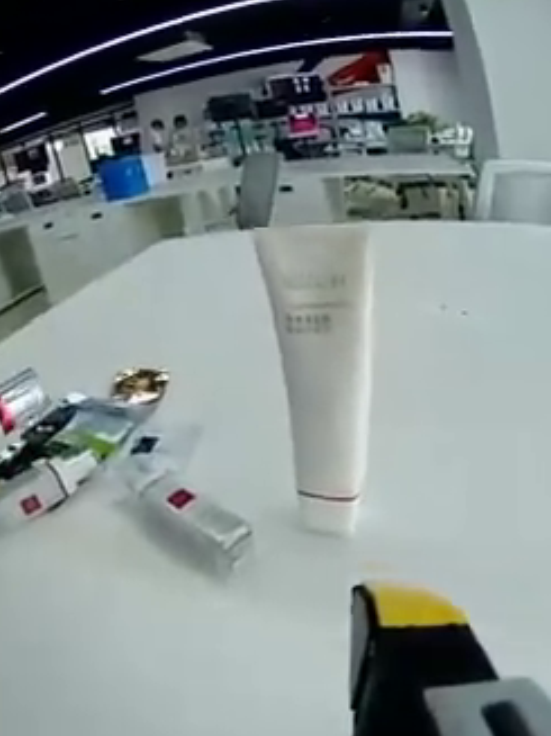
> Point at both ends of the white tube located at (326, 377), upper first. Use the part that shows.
(306, 224) and (331, 532)
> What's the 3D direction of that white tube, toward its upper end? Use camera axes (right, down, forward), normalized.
x=-0.12, y=-0.92, z=-0.38
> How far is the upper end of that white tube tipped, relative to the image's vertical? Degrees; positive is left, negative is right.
5
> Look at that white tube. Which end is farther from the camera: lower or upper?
lower
